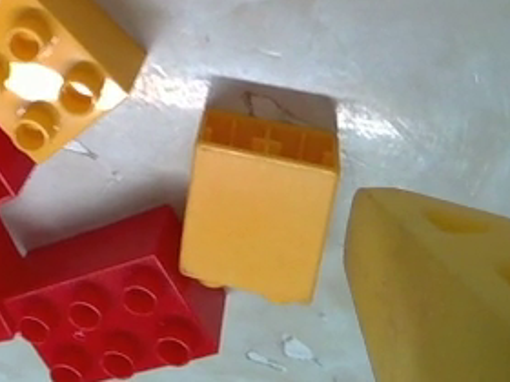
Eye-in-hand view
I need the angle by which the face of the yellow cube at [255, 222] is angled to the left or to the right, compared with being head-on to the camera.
to the left by 7°
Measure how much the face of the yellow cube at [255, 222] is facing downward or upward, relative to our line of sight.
downward by 38°
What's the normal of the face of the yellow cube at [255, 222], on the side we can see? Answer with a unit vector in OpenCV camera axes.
x=-0.09, y=0.59, z=-0.80
